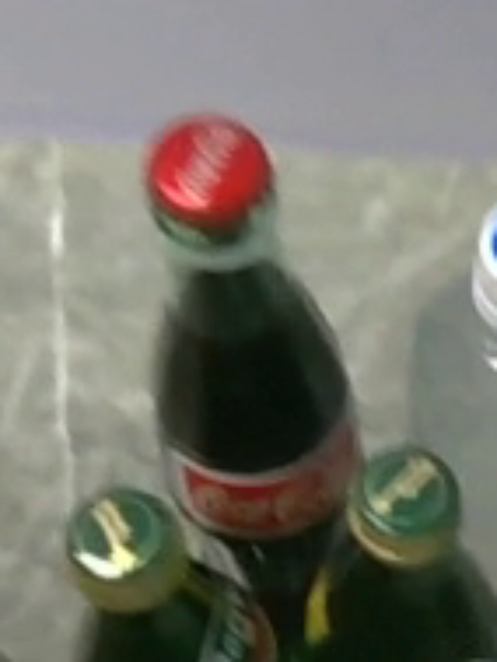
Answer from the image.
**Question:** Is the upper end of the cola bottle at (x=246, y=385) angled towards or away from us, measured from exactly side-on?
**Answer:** Towards us

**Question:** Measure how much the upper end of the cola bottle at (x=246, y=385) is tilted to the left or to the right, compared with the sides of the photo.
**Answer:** To the left by 9 degrees

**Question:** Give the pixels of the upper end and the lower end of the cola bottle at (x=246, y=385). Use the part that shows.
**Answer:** (x=202, y=116) and (x=288, y=639)

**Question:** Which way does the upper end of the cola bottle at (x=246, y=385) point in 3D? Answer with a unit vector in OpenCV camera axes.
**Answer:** x=-0.09, y=-0.66, z=-0.74

